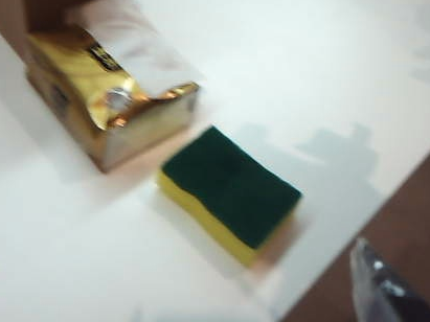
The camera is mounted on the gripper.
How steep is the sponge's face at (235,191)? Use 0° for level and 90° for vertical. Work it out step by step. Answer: Normal (right, down, forward): (0.18, -0.59, -0.79)
Up: (0.19, -0.58, -0.79)
Result: 1°
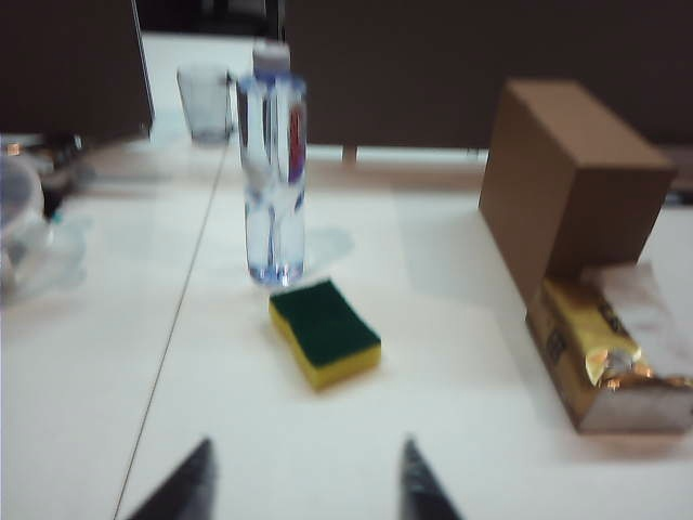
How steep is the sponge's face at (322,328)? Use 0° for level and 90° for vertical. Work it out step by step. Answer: Normal (right, down, forward): (0.07, -0.80, -0.59)
Up: (0.06, -0.80, -0.59)
Result: 1°
